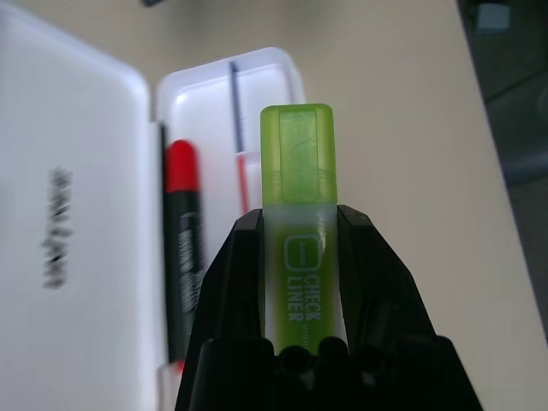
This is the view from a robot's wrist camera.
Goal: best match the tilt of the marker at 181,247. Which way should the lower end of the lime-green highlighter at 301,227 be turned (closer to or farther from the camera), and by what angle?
turn it 11° closer to the camera

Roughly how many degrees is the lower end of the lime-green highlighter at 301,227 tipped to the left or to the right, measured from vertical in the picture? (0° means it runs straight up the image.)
0°

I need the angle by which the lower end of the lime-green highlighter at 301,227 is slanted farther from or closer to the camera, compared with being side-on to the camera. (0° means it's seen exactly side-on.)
2° closer to the camera

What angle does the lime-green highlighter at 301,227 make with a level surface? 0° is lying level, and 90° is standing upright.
10°

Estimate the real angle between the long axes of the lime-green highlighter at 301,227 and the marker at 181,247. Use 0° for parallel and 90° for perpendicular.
13°

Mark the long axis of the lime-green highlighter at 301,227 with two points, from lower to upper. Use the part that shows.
300,353 and 302,104

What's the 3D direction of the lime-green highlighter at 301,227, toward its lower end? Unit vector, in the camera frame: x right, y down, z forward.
(-0.01, 1.00, -0.09)

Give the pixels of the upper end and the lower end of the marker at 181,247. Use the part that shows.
182,140 and 182,361

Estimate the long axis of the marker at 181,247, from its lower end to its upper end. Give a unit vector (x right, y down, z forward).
(-0.08, -0.95, 0.29)

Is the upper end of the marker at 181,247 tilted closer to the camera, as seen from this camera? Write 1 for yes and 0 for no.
0

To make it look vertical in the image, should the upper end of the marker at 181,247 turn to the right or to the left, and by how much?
0°

